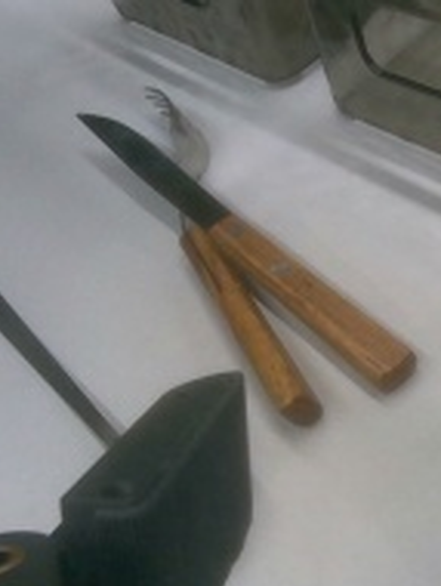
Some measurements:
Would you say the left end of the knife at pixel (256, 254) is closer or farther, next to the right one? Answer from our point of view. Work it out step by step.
Ends: left (84, 108); right (405, 379)
Axis, right to left (right, down, forward): x=-0.53, y=-0.51, z=0.68
Result: farther
